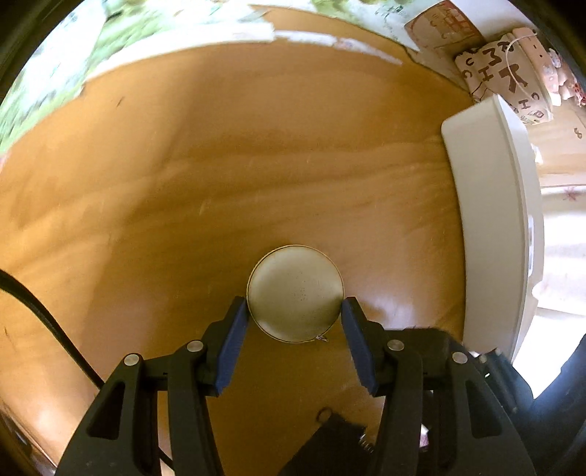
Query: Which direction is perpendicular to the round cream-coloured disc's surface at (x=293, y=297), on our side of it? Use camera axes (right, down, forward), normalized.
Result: x=0.21, y=-0.11, z=-0.97
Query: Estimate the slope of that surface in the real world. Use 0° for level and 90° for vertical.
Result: 11 deg
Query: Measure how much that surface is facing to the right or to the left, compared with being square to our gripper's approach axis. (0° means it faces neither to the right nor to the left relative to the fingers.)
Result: to the right by 12 deg
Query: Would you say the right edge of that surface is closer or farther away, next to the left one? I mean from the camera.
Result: farther away
